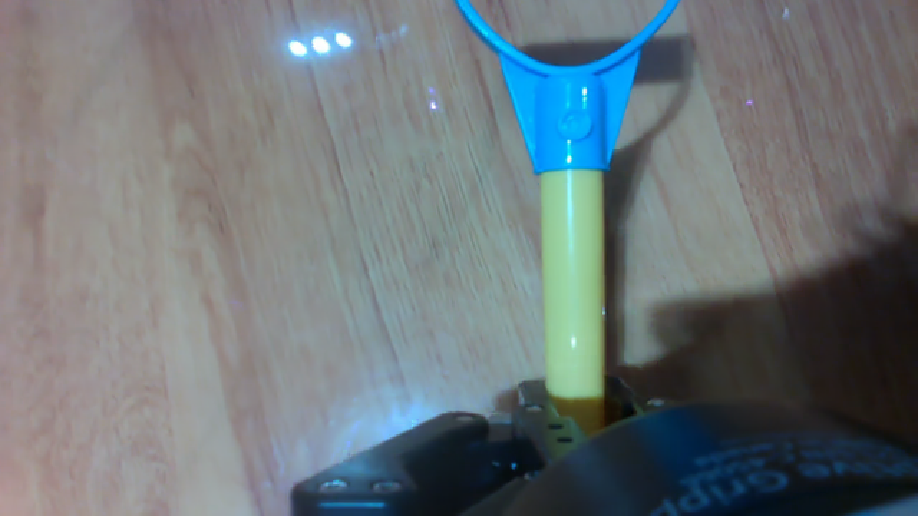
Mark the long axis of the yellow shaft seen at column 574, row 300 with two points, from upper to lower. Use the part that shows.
column 573, row 169 and column 574, row 434
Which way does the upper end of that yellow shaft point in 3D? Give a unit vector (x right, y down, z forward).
[0.00, -1.00, 0.02]
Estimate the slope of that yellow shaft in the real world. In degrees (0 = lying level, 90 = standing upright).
12 degrees
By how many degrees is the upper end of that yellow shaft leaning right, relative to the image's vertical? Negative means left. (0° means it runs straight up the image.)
0
